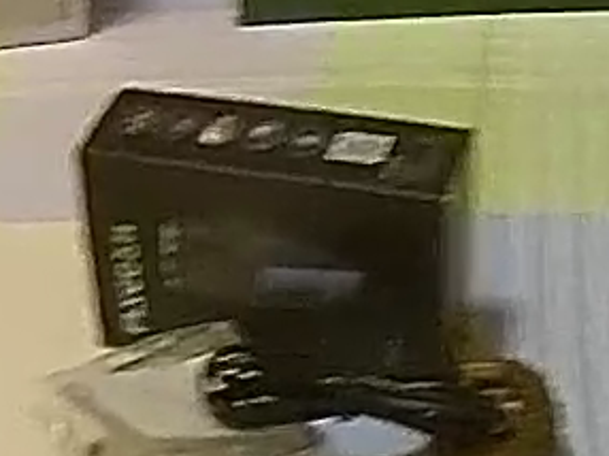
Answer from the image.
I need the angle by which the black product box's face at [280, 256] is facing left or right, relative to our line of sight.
20° left

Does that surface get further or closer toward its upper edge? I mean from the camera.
Closer

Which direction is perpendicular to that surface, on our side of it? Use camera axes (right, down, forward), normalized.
x=-0.29, y=0.51, z=-0.81

